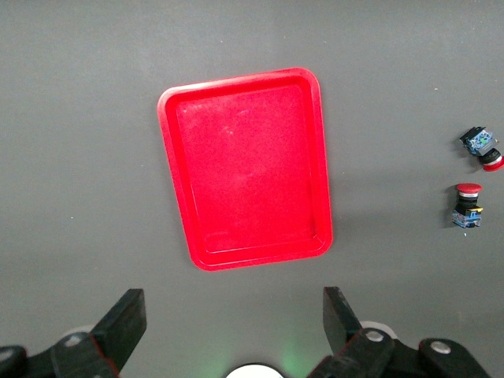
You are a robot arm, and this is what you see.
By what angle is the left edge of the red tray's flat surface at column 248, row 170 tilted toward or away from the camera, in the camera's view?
0 deg
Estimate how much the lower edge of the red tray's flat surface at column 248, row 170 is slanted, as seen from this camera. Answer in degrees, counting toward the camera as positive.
-12
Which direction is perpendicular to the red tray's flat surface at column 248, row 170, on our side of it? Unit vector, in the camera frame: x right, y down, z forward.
x=0.00, y=0.26, z=-0.96
